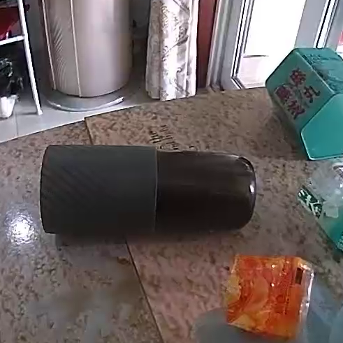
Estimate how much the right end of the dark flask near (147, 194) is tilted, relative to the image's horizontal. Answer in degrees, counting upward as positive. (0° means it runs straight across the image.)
0
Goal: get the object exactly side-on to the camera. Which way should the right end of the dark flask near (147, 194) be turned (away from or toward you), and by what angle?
turn it toward me by 6°
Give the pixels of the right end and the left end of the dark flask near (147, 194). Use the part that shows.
(256, 197) and (39, 196)
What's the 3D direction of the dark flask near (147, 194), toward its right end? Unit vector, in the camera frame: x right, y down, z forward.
[0.99, 0.03, 0.16]
